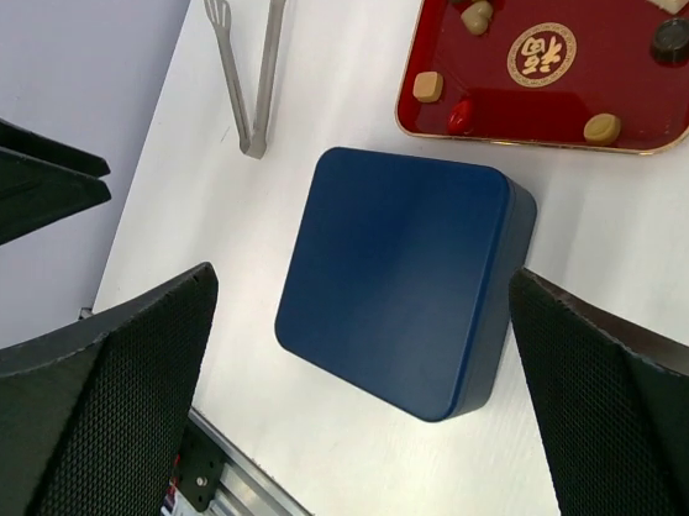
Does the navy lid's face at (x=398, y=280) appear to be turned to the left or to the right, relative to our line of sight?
left

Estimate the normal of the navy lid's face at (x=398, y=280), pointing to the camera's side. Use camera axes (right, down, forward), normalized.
(-0.62, -0.12, -0.78)

